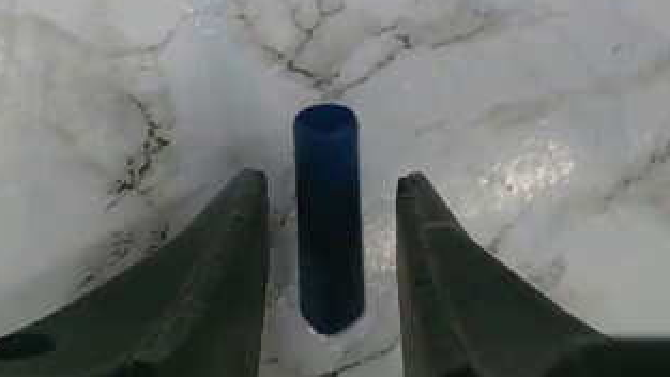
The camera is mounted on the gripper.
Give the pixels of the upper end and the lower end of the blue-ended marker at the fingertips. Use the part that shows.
322,105 and 335,333
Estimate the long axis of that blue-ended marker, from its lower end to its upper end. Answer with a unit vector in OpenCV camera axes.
(-0.05, -0.90, -0.43)
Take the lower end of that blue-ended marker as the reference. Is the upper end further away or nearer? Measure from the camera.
nearer
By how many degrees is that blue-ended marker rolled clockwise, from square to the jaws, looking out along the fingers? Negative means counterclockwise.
-2
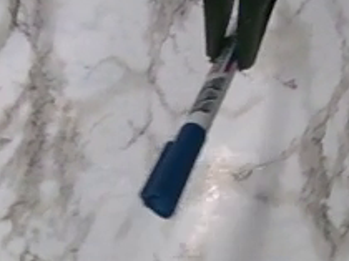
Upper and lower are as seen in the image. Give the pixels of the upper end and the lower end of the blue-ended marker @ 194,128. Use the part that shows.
238,42 and 152,211
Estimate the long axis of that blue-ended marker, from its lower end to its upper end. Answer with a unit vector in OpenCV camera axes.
(0.34, -0.61, 0.72)
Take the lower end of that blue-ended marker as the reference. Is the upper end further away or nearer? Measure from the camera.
further away
